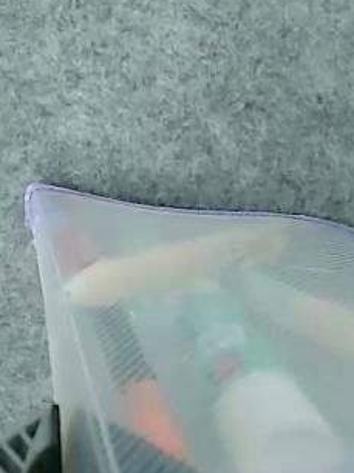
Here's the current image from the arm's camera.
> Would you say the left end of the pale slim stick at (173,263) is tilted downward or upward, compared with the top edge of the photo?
Downward
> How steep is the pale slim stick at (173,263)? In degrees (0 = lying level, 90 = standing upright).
19°
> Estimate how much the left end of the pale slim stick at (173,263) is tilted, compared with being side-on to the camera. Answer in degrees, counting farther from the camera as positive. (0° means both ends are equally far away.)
-33
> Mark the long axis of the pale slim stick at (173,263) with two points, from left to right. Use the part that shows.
(66,288) and (285,236)
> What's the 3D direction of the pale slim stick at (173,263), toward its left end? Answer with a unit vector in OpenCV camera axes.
[-0.82, 0.17, -0.55]
